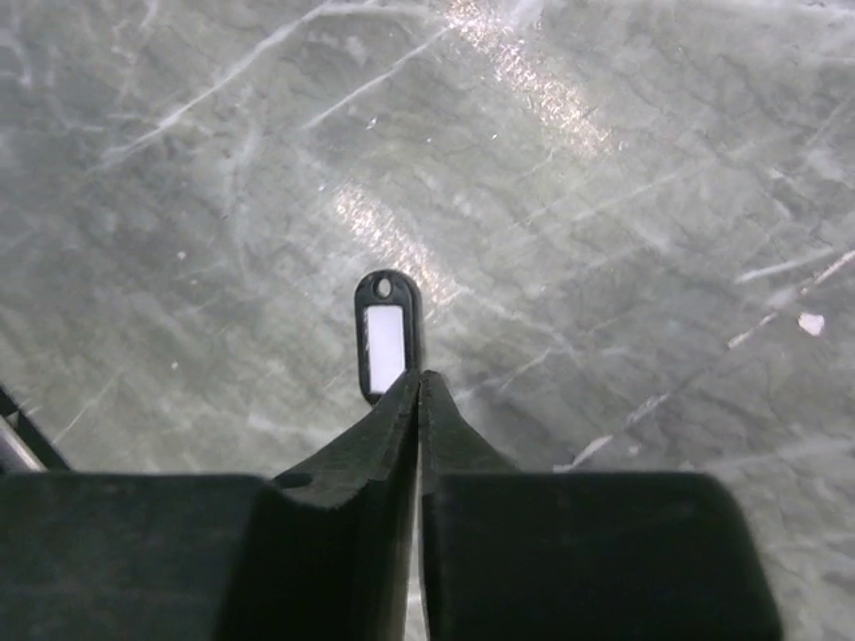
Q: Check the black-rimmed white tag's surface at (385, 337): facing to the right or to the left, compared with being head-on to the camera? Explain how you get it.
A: Normal (right, down, forward): [-0.35, 0.15, -0.93]
Result: left
